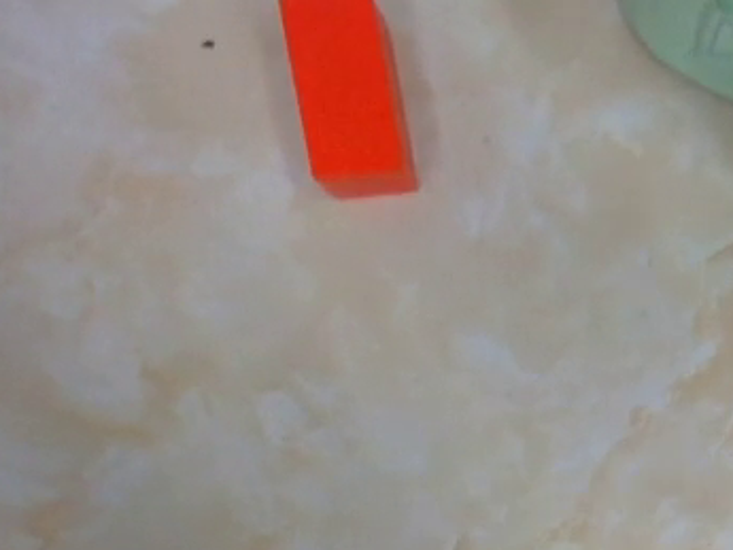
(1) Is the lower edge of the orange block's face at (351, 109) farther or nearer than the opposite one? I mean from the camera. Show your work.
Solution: Normal (right, down, forward): x=-0.23, y=-0.13, z=-0.97
Result: Nearer.
